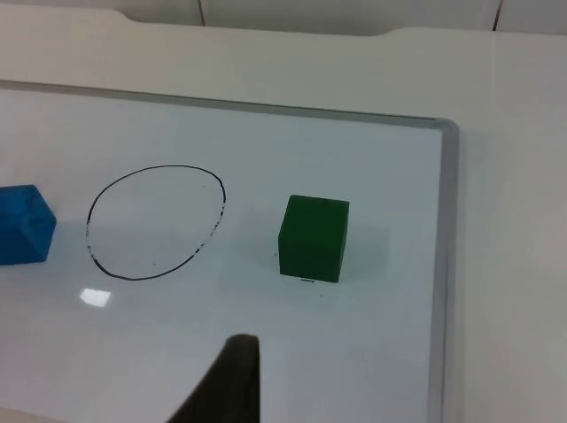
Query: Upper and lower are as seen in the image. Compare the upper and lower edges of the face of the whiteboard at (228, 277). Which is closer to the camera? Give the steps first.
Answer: Normal (right, down, forward): [-0.06, -0.67, -0.74]
Result: lower
